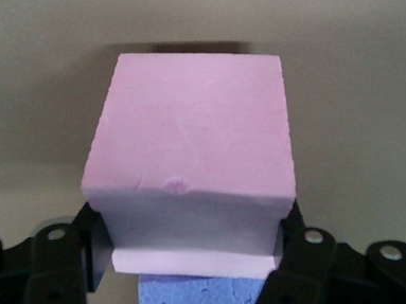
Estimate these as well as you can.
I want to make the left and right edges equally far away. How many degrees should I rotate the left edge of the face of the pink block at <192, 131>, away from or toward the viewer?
turn it 3 degrees toward the viewer

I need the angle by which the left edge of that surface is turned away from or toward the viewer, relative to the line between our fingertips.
2 degrees toward

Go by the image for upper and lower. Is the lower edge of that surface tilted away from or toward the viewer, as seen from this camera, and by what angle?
33 degrees toward

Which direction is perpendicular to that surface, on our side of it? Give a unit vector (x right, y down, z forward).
x=-0.02, y=-0.50, z=-0.87

